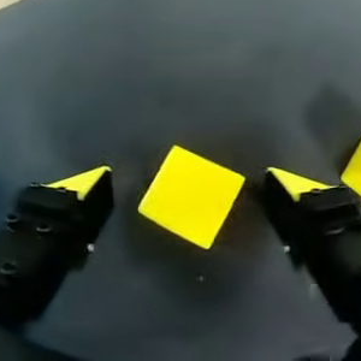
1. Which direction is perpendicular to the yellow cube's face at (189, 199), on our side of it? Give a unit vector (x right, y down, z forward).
[-0.10, -0.11, -0.99]
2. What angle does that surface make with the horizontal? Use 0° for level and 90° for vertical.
3°
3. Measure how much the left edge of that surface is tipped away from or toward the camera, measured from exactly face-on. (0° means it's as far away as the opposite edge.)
4° away
